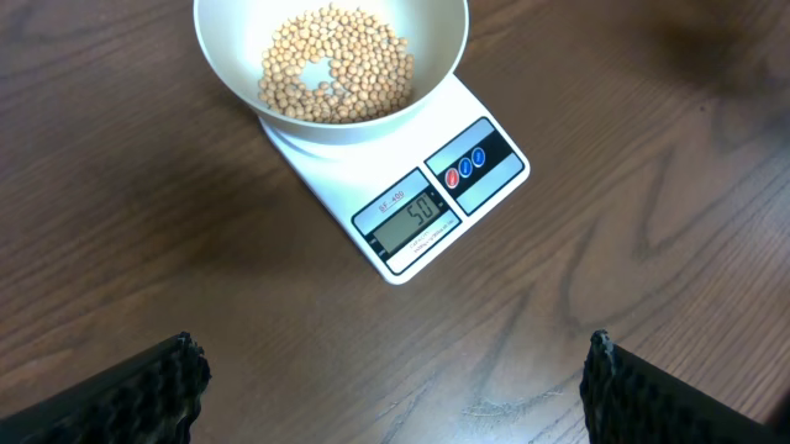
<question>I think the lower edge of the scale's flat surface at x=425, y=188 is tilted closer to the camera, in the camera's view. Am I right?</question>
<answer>Yes.</answer>
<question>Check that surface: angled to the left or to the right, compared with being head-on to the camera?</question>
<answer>Right.</answer>
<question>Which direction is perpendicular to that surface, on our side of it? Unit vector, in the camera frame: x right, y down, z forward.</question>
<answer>(0.18, -0.17, -0.97)</answer>
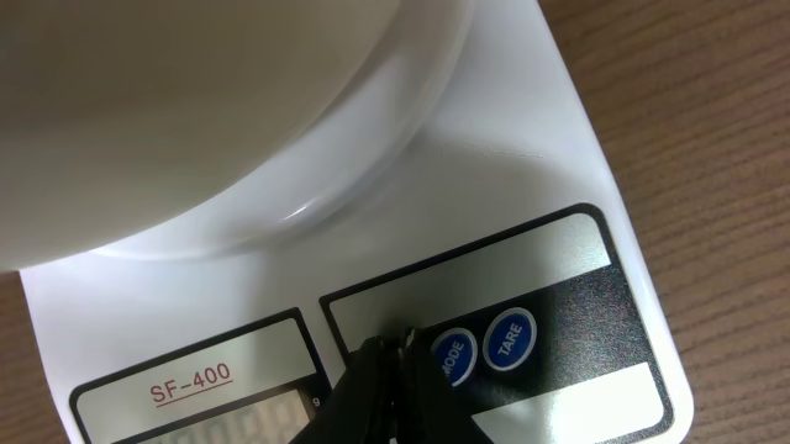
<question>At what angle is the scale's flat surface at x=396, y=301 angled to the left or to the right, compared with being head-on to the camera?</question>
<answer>Left by 6 degrees.</answer>
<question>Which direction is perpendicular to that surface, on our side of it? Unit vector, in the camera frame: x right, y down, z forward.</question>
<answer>(-0.11, 0.03, -0.99)</answer>
